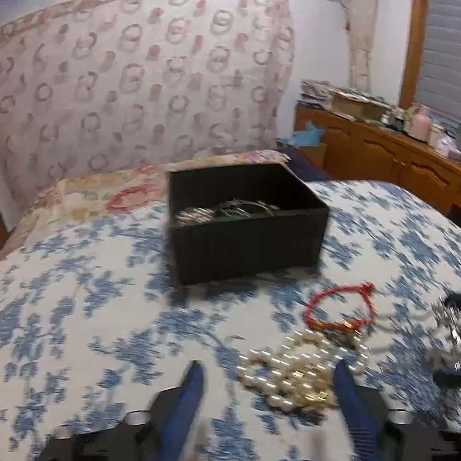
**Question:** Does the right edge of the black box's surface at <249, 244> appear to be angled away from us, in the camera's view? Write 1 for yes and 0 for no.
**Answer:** 1

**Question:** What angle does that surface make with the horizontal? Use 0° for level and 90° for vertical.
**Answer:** 89 degrees

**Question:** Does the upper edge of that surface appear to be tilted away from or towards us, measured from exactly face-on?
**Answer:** towards us

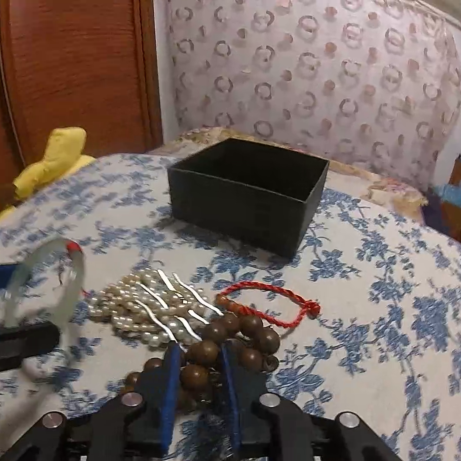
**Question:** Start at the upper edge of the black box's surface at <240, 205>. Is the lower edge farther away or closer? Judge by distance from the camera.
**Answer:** farther away

